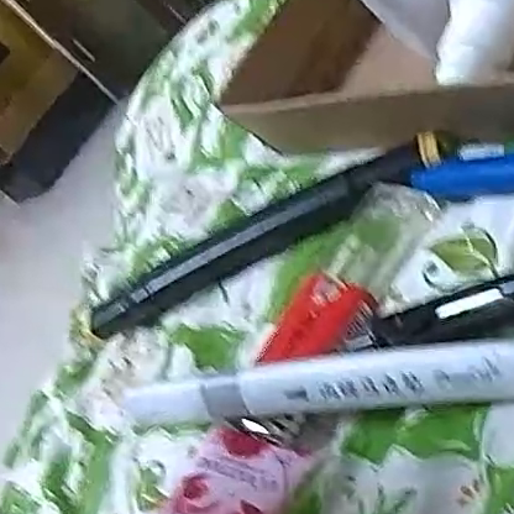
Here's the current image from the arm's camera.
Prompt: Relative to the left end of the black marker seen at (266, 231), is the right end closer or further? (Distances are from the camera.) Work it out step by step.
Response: Ends: right (448, 145); left (93, 334)
Axis, left to right (right, down, forward): x=0.79, y=-0.39, z=-0.47
Result: Closer.

